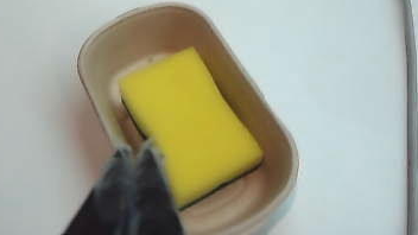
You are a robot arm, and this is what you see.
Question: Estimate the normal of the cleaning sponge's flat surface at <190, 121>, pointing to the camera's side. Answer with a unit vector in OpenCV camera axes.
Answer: x=0.01, y=-0.47, z=-0.88

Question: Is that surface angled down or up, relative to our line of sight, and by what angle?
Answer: up by 28 degrees

